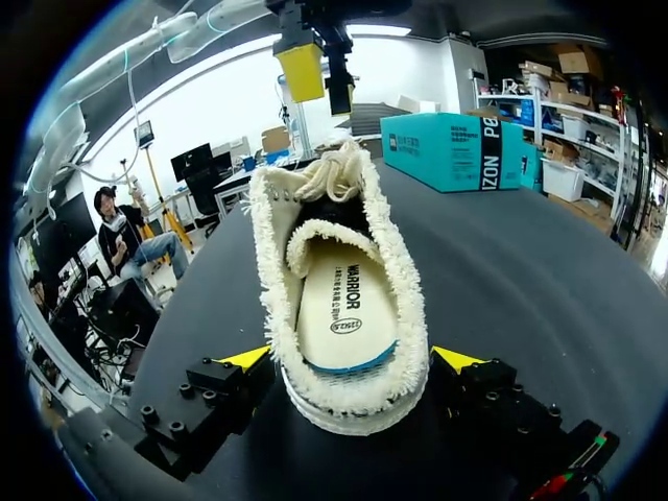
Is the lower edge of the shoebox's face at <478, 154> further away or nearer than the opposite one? Further away
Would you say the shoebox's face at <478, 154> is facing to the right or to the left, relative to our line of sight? Right
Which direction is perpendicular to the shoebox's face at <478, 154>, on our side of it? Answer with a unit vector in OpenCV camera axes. (0.09, 0.50, -0.86)
